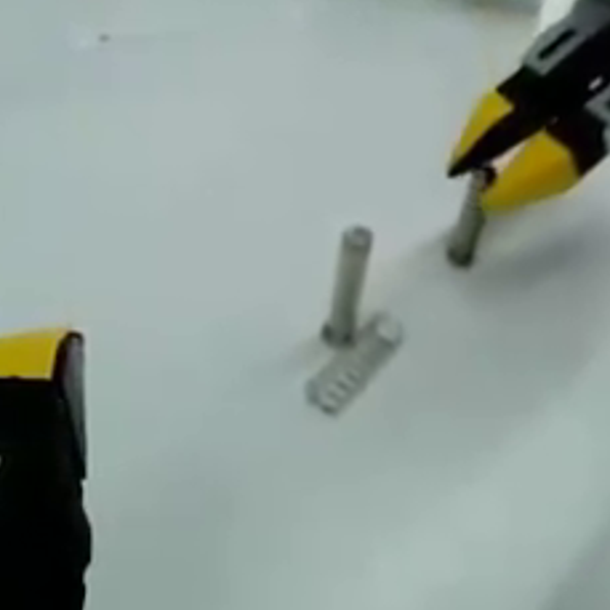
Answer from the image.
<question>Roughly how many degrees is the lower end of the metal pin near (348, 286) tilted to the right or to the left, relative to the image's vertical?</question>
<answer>To the left by 10°</answer>
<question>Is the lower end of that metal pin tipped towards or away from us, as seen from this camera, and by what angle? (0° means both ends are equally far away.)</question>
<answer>Away from us by 43°</answer>
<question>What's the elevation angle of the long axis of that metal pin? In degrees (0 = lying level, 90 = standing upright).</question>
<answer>89°</answer>
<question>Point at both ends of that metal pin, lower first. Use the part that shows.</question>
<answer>(338, 346) and (359, 226)</answer>
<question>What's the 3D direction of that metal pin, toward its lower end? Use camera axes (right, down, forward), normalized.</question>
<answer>(-0.08, 0.70, 0.70)</answer>
